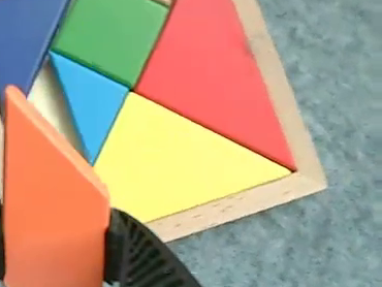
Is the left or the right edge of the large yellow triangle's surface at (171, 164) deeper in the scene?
Right
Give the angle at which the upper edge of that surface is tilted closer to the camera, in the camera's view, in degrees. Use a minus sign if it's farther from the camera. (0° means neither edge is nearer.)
0
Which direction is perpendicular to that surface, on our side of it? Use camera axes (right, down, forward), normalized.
[0.26, -0.05, -0.96]
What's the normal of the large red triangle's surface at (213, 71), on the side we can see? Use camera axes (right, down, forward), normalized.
[0.27, -0.07, -0.96]
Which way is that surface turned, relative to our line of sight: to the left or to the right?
Right
